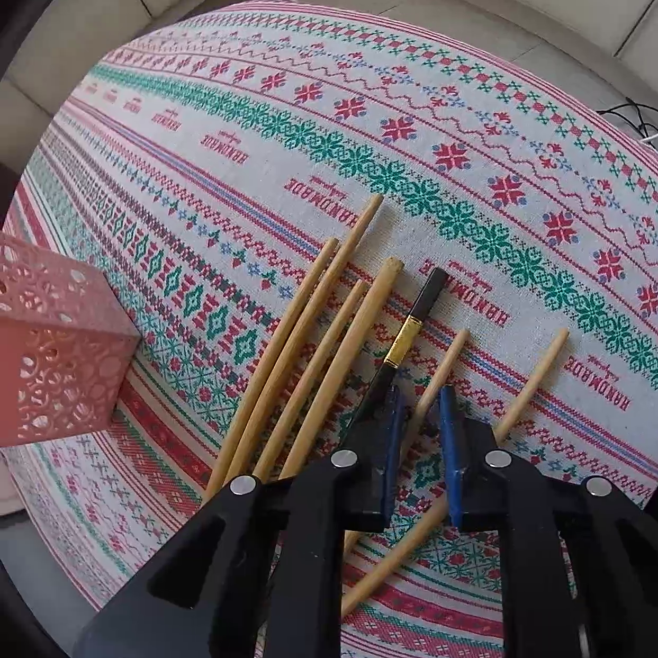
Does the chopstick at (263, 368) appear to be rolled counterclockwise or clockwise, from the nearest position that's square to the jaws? clockwise
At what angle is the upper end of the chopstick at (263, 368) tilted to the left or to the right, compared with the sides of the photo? 26 degrees to the right
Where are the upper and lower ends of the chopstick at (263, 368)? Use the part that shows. (336, 238) and (208, 504)
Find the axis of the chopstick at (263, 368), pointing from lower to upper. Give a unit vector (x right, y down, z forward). x=0.49, y=-0.87, z=-0.06
